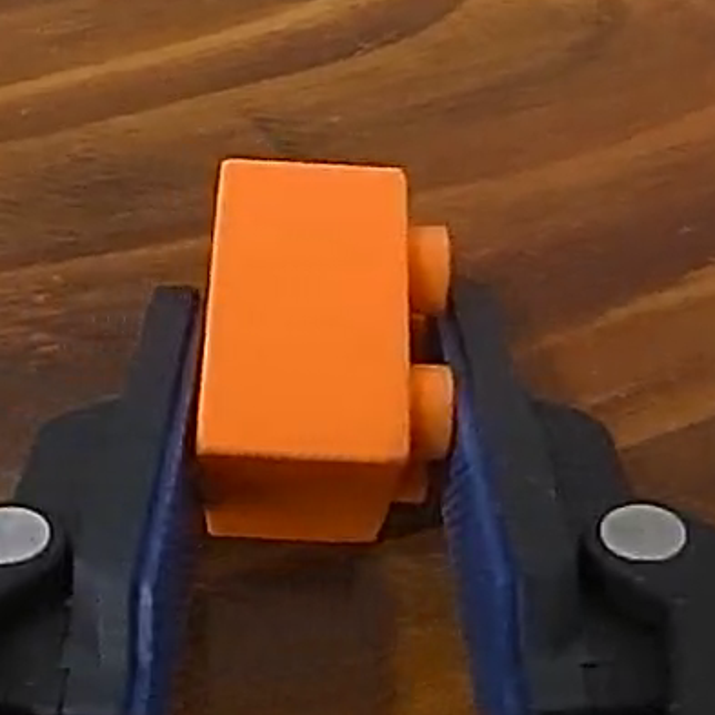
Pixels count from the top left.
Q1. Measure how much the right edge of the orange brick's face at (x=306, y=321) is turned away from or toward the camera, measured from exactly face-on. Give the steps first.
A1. Normal (right, down, forward): (0.08, -0.42, -0.91)
Result: 3 degrees away from the camera.

